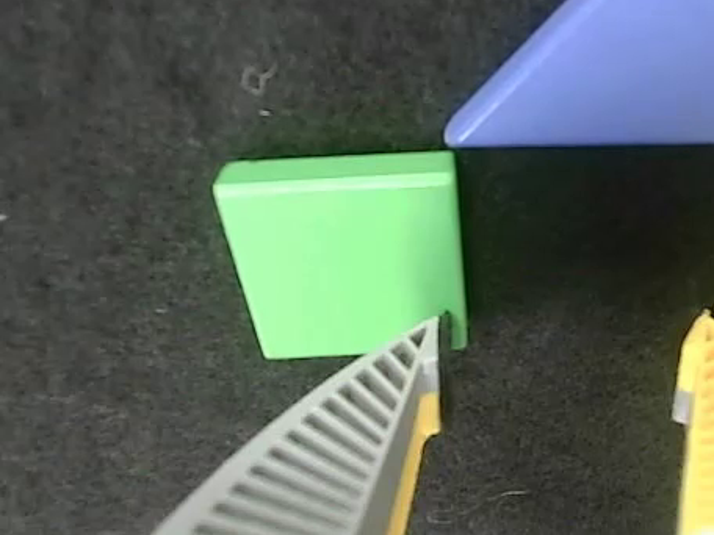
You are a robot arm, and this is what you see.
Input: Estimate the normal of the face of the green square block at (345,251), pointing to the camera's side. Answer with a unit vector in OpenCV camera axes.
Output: (-0.14, 0.62, -0.77)
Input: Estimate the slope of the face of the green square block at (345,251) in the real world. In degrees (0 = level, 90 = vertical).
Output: 2 degrees.
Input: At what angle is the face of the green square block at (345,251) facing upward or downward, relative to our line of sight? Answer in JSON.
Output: {"direction": "down", "degrees": 38}
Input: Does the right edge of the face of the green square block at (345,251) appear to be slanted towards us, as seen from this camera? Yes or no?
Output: Yes.
